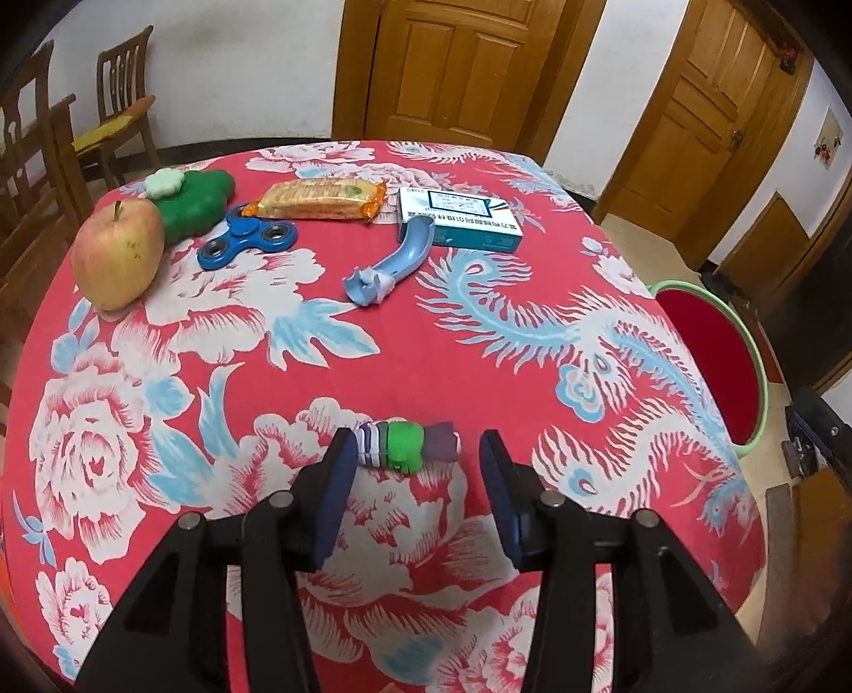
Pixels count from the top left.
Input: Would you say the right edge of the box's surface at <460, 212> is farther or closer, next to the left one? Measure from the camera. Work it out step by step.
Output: Normal (right, down, forward): (0.18, -0.55, -0.82)
Result: Farther
